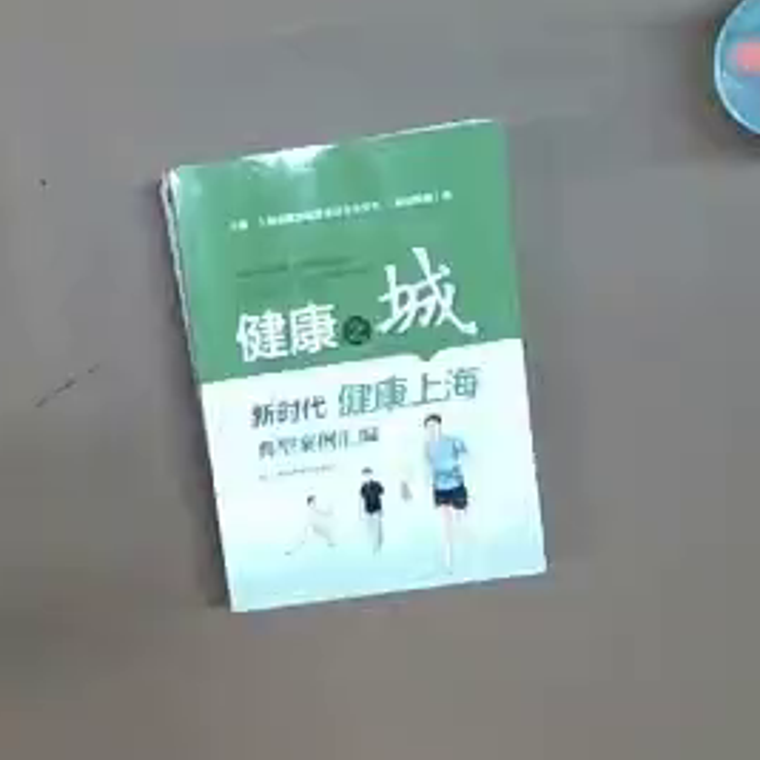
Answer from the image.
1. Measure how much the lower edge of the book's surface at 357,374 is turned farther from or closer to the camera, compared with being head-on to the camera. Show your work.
Normal (right, down, forward): [0.17, 0.10, -0.98]
Result: Farther by 6 degrees.
